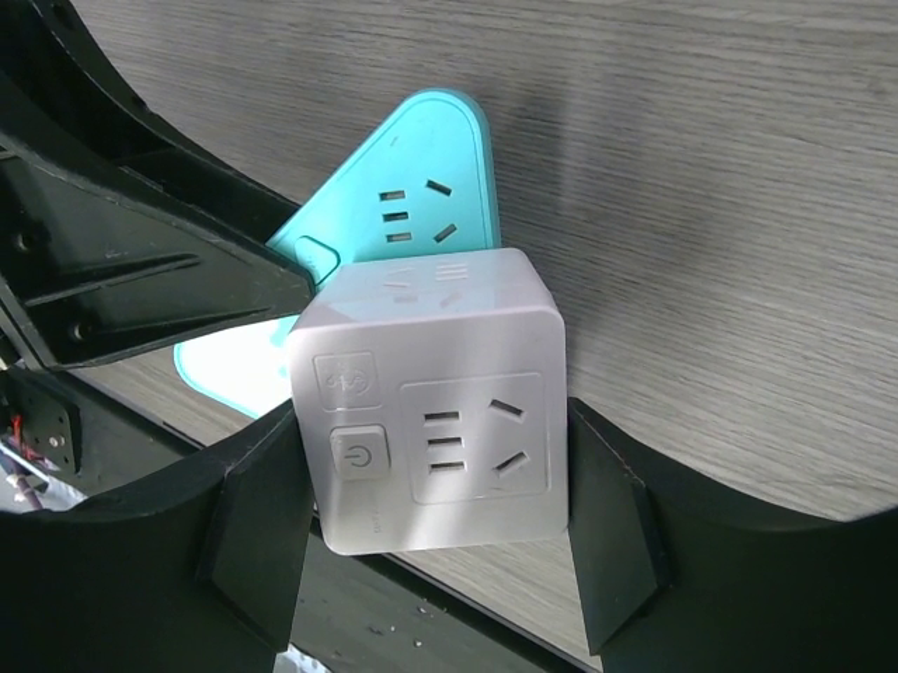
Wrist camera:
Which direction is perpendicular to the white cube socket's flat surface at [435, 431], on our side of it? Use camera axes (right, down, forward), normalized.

[-0.02, 0.30, -0.95]

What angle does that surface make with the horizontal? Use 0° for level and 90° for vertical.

26 deg

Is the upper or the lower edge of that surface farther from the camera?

The lower edge

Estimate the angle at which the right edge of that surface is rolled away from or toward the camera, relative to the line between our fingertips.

Toward the camera by 1 deg

